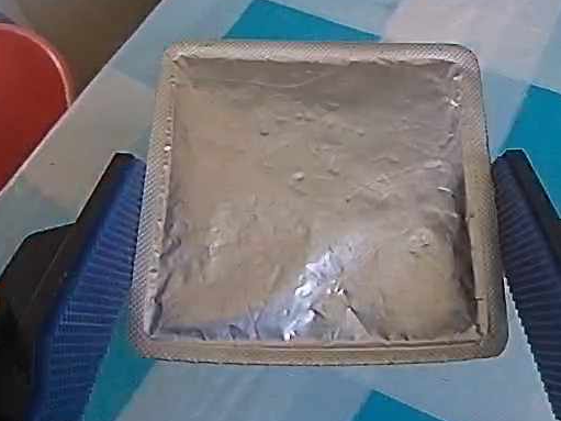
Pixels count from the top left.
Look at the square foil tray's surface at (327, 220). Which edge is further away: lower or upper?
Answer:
upper
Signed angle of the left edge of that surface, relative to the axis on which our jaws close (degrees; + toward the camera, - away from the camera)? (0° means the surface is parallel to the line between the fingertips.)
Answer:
-1
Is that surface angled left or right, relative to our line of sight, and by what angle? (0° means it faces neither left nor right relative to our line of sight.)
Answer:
left by 1 deg
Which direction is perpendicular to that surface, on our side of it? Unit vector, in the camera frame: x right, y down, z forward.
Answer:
(-0.08, -0.28, -0.96)
